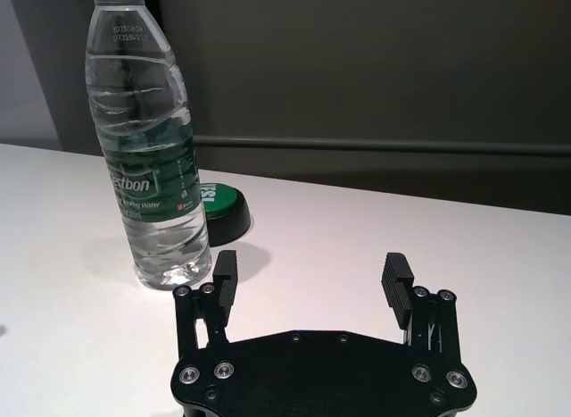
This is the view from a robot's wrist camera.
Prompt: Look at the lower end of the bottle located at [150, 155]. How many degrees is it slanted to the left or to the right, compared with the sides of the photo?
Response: 12 degrees to the right

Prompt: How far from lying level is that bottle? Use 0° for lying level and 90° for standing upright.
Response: 89 degrees

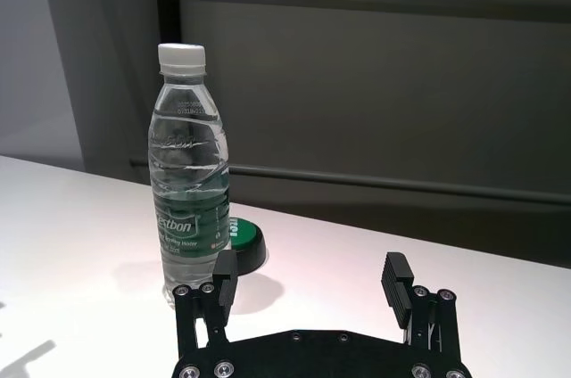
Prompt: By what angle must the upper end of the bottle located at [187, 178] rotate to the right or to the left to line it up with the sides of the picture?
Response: turn it 2 degrees to the right

